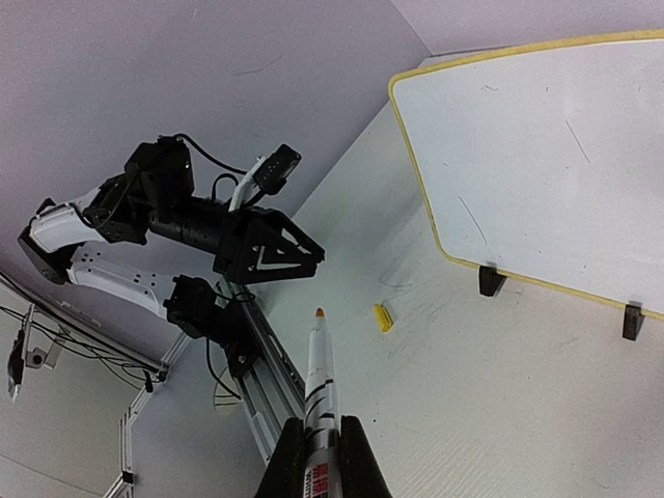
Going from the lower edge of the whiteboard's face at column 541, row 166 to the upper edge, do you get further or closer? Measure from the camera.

Closer

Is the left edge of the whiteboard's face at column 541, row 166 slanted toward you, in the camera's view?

Nope

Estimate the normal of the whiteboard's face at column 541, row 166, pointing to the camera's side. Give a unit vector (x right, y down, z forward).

(-0.76, 0.53, -0.37)

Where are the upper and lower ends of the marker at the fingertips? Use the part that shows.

column 321, row 308 and column 320, row 497

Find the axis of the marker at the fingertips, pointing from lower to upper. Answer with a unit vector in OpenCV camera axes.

(-0.02, -0.48, 0.88)

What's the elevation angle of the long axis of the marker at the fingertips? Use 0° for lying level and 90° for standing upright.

12 deg

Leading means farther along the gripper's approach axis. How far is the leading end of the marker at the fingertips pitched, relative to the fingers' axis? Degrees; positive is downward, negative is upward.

-2

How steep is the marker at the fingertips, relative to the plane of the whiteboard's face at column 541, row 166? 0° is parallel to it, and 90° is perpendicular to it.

34 deg

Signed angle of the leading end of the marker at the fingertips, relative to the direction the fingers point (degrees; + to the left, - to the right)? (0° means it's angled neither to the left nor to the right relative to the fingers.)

0

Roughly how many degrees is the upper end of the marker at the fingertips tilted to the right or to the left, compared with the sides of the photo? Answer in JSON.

{"direction": "none", "degrees": 0}

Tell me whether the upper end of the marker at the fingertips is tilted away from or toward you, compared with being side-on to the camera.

Away

